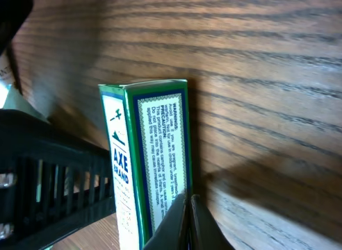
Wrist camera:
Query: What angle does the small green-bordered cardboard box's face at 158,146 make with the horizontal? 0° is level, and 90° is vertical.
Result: 71 deg
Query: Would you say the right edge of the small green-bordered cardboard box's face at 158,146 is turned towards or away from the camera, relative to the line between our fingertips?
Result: Away from the camera
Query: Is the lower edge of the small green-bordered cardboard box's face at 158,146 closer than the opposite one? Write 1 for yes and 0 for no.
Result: 0
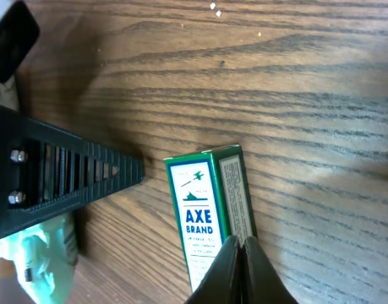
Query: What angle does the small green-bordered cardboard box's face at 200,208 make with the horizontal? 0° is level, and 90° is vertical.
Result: 2 deg
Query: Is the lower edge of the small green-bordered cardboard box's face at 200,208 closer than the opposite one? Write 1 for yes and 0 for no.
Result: 0
